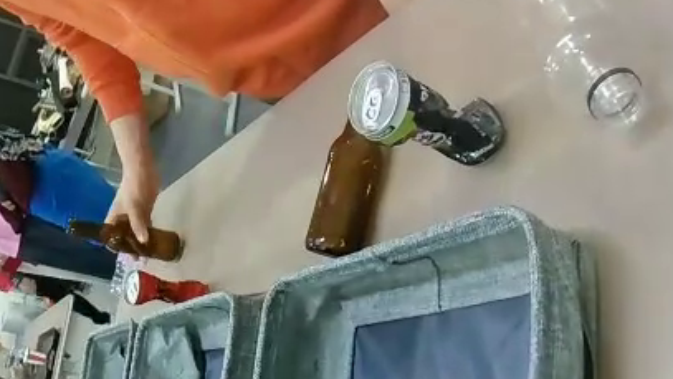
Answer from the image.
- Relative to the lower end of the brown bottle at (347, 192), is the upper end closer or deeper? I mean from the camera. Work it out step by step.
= Ends: upper (360, 127); lower (332, 257)
Axis, lower to upper (right, down, forward): x=0.22, y=-0.96, z=0.18
Result: deeper
